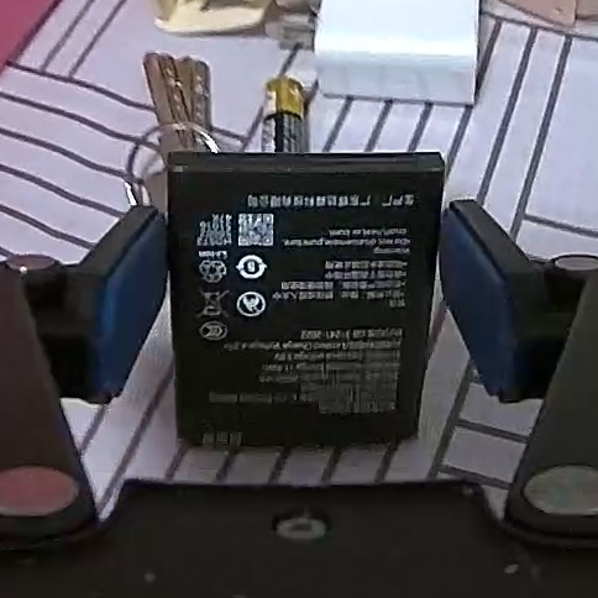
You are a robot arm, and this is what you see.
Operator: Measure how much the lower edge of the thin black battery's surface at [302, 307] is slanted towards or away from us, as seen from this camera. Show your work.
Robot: Normal (right, down, forward): [0.00, 0.49, -0.87]
Result: Away by 30 deg.
